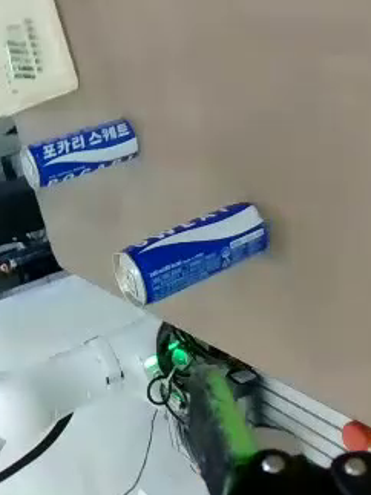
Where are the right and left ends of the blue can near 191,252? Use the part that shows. 263,219 and 118,285
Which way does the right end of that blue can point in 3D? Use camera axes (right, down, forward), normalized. x=0.82, y=-0.37, z=0.44
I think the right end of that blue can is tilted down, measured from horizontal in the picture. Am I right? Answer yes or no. no
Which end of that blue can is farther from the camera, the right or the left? right
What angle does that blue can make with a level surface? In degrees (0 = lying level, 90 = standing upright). 87°
